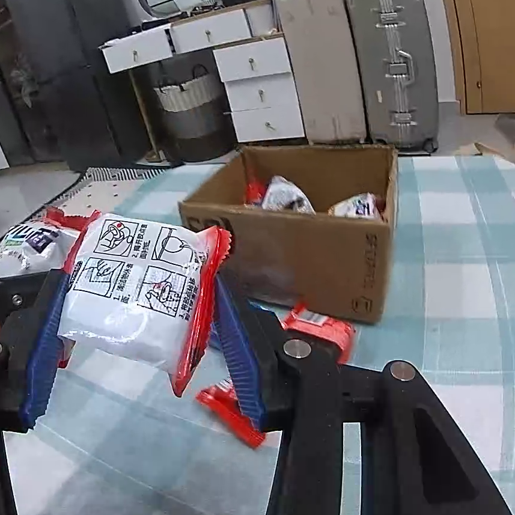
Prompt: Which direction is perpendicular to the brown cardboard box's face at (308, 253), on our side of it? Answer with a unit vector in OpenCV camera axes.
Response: [-0.44, 0.55, -0.71]

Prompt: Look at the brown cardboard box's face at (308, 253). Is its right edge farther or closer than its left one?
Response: closer

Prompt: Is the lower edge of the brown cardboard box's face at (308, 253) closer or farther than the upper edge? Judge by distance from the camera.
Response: farther

